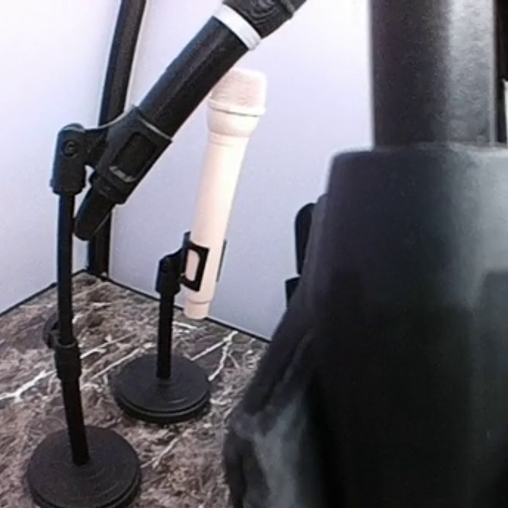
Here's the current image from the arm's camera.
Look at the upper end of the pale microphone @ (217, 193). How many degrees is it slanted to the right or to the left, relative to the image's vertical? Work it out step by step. Ends: upper (246, 69); lower (198, 319)
Result: 11 degrees right
